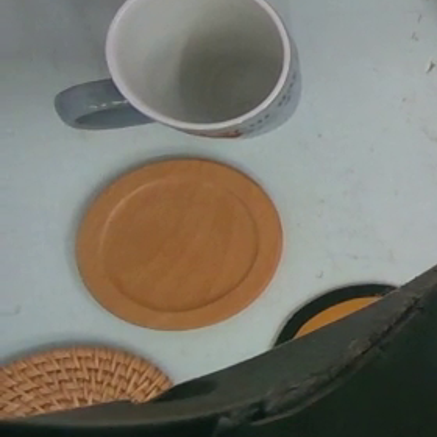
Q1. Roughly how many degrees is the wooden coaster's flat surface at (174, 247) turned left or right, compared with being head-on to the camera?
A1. 15° left

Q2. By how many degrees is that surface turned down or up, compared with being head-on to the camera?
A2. 1° up

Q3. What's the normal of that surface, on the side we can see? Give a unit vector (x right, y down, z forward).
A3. (-0.21, -0.05, -0.98)

